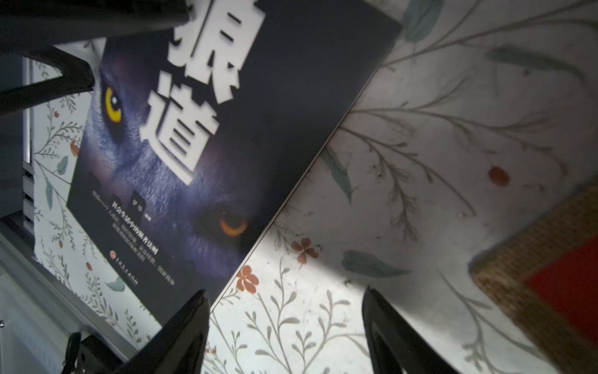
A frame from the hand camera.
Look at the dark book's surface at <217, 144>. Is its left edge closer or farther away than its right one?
farther away
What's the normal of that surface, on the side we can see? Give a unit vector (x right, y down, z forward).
(-0.30, 0.20, -0.93)
